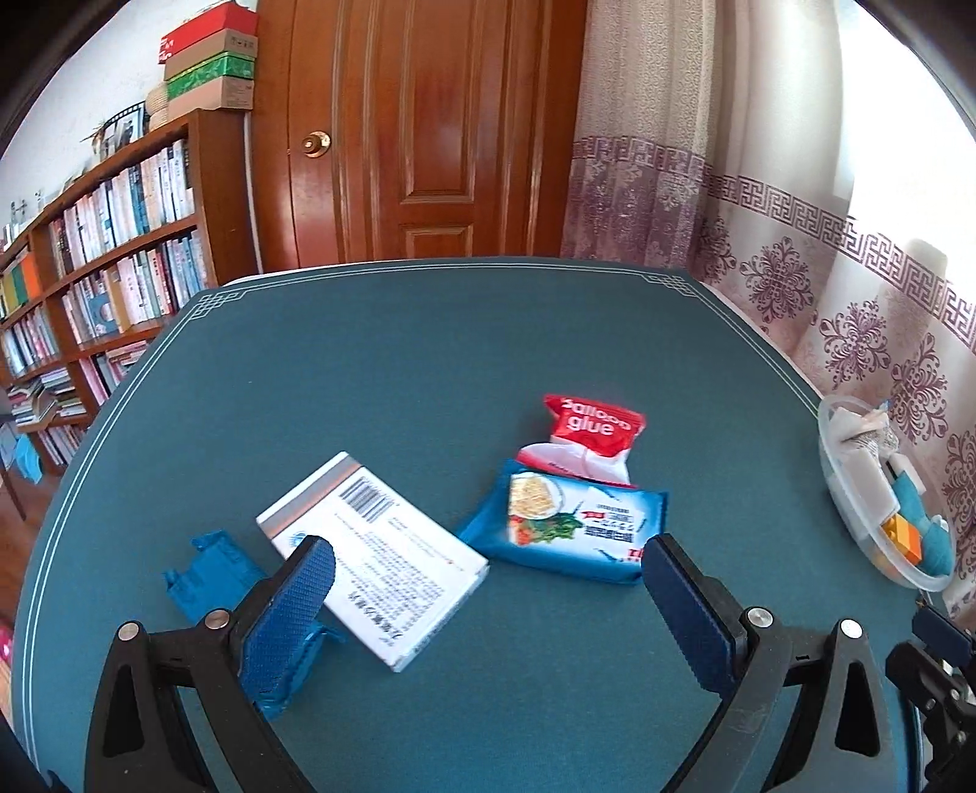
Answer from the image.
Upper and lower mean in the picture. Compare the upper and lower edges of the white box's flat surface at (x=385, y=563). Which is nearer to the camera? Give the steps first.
Normal (right, down, forward): (0.06, -0.77, -0.64)
Result: The lower edge.
